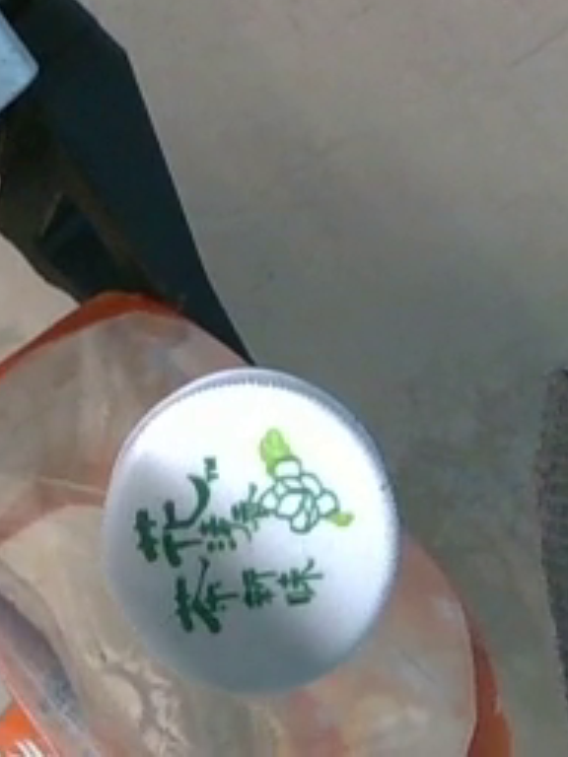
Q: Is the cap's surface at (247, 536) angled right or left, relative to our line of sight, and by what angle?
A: right by 3 degrees
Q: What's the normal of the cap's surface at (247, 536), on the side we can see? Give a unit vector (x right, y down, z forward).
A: (0.09, 0.02, -1.00)
